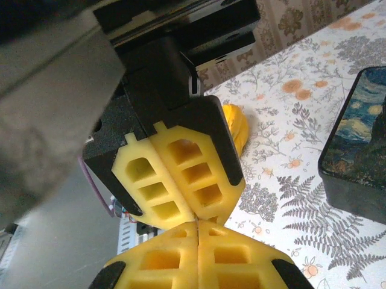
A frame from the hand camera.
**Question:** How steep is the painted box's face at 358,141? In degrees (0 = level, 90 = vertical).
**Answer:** 1°

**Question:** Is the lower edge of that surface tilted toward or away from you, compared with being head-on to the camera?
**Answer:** toward

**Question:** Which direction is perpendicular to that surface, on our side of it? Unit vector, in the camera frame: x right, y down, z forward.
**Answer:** [-0.46, -0.61, -0.64]

